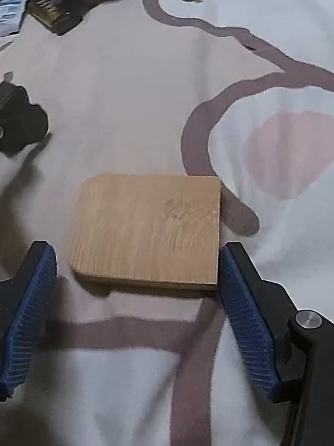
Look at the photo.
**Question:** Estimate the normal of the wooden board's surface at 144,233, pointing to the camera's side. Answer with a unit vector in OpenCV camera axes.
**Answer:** [-0.04, -0.53, -0.85]

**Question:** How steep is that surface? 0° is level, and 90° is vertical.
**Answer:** 7 degrees.

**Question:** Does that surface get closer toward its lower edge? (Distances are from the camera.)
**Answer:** Yes.

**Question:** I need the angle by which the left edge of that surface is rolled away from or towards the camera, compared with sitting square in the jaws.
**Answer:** Away from the camera by 6 degrees.

